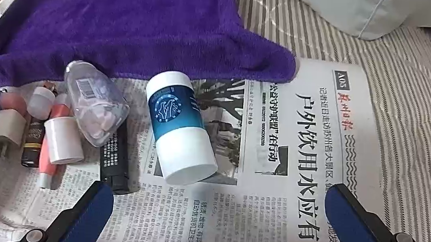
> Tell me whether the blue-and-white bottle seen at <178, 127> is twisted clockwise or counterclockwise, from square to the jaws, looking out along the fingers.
counterclockwise
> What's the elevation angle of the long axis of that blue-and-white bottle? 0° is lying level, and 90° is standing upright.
1 degree
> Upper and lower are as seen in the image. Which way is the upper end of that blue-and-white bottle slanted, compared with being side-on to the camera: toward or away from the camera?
away
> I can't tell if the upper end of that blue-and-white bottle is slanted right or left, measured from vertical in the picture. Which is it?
left
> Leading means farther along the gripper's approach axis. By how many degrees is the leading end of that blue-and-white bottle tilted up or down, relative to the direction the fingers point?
up by 46 degrees
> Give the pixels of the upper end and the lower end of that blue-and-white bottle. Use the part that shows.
<165, 71> and <192, 183>
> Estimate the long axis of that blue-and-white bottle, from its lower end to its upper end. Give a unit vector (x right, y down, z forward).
x=-0.27, y=-0.85, z=0.45
